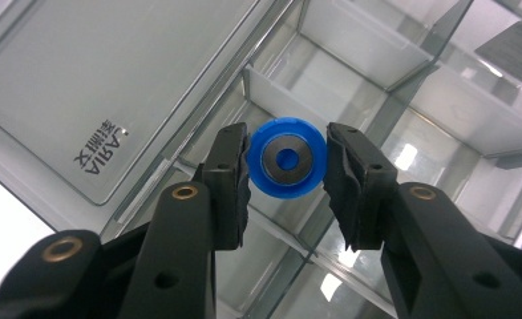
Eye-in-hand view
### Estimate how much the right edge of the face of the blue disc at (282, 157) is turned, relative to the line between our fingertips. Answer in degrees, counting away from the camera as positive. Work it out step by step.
Normal (right, down, forward): [-0.04, 0.16, -0.99]
Line between the fingertips: [1.00, 0.00, -0.03]
Result: -1

